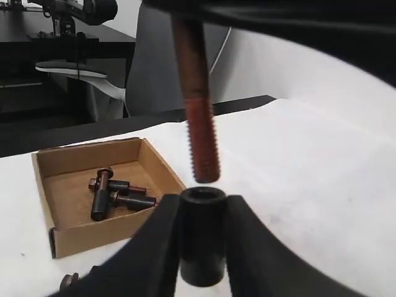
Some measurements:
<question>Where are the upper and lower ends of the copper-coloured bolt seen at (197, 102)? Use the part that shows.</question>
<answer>(186, 16) and (208, 183)</answer>
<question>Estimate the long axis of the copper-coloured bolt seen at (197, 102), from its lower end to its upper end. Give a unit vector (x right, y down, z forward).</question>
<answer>(-0.13, -0.97, -0.19)</answer>
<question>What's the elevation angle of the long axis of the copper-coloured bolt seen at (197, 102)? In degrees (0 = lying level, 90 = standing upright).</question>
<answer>67 degrees.</answer>
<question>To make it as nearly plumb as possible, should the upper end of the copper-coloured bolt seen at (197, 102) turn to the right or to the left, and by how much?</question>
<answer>Turn it to the right by 16 degrees.</answer>
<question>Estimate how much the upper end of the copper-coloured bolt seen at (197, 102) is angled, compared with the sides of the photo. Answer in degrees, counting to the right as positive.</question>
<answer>-8</answer>
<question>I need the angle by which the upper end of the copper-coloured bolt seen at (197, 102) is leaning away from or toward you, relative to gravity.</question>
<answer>Away from me by 17 degrees.</answer>
